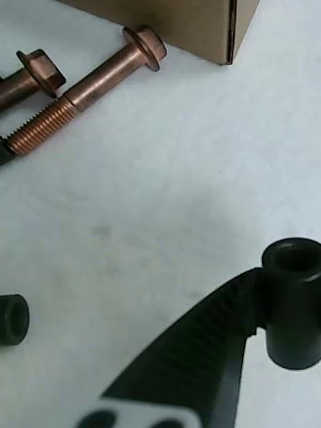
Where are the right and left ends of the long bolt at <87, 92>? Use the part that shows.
<158, 35> and <11, 152>
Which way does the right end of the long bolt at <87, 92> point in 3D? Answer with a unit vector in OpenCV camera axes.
x=0.70, y=-0.71, z=0.07
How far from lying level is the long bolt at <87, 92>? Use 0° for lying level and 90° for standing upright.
3°
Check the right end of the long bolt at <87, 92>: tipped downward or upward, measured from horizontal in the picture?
up
